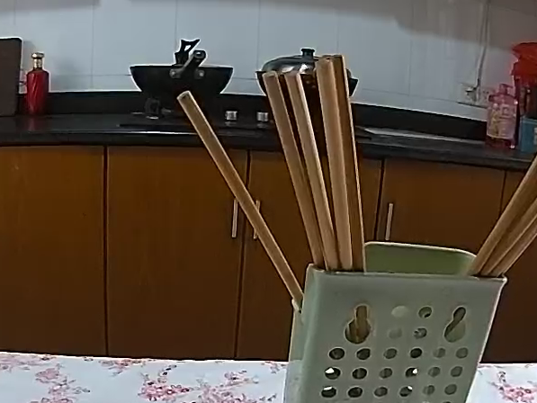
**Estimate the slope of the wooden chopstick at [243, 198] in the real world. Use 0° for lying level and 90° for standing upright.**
52°.

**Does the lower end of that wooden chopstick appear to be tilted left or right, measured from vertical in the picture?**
Right.

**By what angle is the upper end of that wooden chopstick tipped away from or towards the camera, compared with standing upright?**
26° towards.

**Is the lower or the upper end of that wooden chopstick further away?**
Lower.

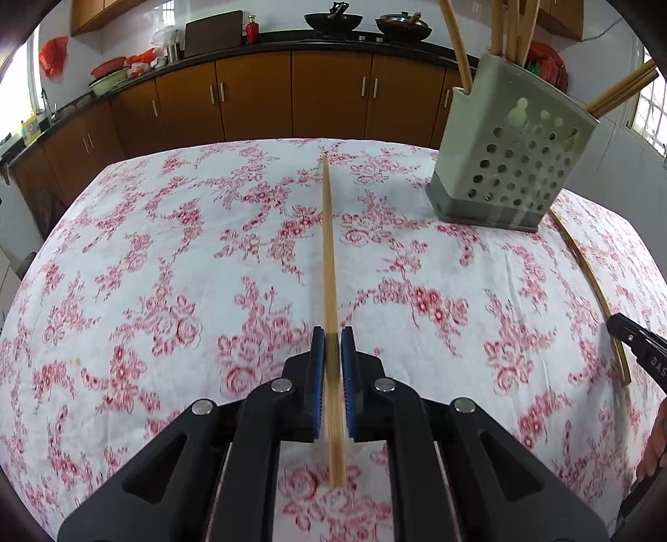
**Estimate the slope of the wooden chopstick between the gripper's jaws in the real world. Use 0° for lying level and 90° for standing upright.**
0°.

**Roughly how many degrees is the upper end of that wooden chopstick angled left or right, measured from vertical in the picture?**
2° left.

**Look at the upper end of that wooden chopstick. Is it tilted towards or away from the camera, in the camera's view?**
Away.

